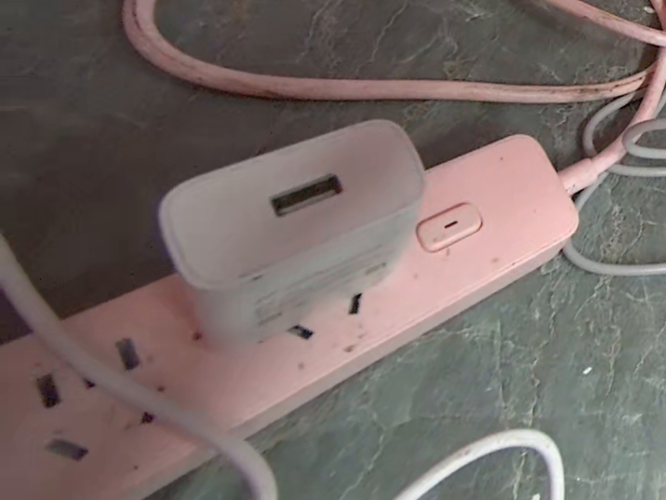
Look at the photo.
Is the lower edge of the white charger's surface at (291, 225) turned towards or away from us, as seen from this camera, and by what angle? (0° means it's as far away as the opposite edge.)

19° towards.

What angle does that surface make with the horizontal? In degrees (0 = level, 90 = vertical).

2°.

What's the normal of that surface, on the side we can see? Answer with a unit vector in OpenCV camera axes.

x=-0.02, y=-0.29, z=-0.96

